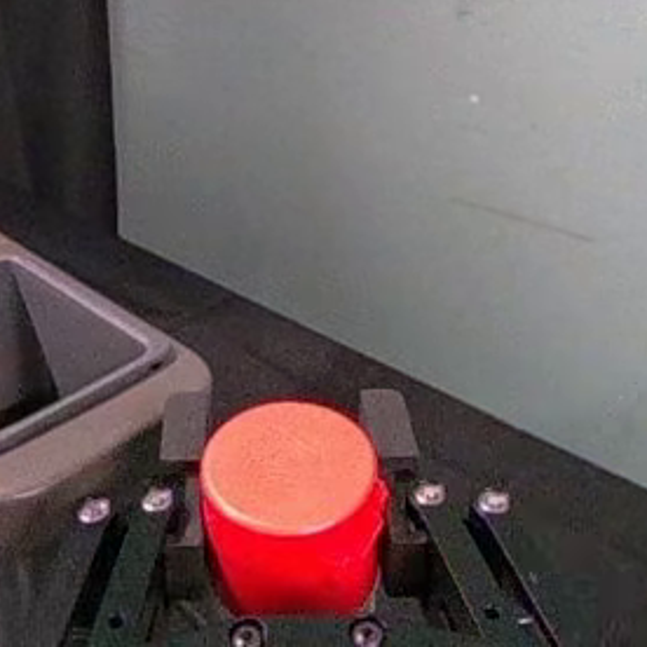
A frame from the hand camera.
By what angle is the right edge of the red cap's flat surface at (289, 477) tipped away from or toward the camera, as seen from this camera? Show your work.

Normal (right, down, forward): [-0.01, -0.85, -0.53]
Result: toward by 1°

